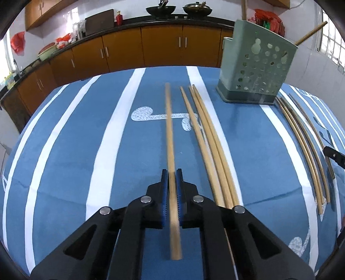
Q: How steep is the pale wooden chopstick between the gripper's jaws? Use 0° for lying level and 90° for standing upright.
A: 2 degrees
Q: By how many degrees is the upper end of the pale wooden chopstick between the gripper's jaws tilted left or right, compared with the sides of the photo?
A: 3 degrees left
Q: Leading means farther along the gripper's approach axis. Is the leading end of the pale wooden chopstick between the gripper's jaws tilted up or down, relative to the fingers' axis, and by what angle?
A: 34 degrees up
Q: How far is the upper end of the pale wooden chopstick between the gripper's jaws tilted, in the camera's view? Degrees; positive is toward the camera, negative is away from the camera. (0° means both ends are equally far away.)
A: -44
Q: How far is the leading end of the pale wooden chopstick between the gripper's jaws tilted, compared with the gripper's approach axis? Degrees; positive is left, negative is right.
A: 3
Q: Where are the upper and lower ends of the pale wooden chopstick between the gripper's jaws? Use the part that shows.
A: (167, 82) and (176, 260)
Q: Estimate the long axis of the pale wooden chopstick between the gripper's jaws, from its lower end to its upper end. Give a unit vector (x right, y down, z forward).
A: [-0.05, -0.76, 0.65]
